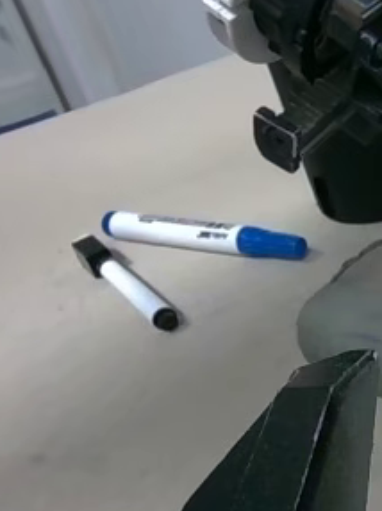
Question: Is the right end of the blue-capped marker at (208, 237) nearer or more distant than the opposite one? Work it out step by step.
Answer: Ends: right (306, 249); left (102, 224)
Axis, left to right (right, down, forward): (0.68, 0.10, -0.73)
Result: Nearer.

